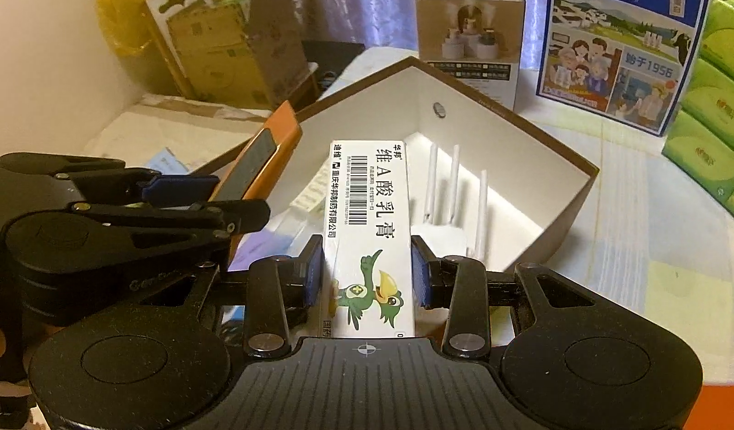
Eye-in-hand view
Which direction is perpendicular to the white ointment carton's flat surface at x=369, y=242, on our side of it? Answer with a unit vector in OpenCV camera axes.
(-0.03, -0.43, -0.90)
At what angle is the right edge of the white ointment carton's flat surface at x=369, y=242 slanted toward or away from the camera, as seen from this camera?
toward by 1 degree
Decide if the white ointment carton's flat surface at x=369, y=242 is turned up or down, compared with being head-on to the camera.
up
